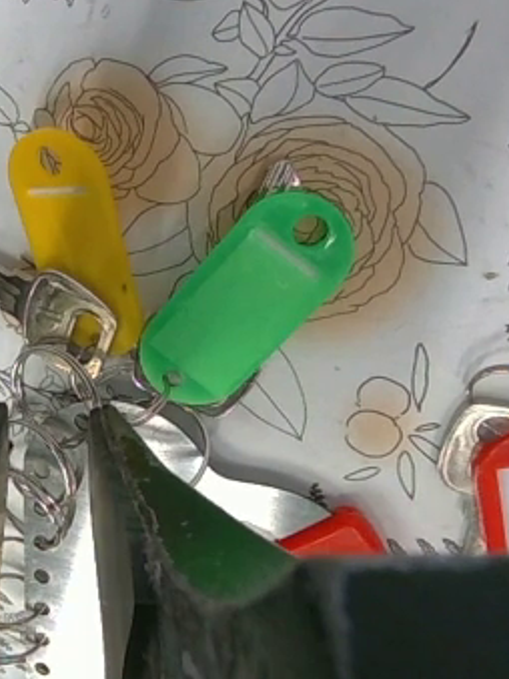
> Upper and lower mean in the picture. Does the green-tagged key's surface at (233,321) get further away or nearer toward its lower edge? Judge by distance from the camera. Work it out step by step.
Normal (right, down, forward): [-0.12, 0.31, -0.94]
Result: further away
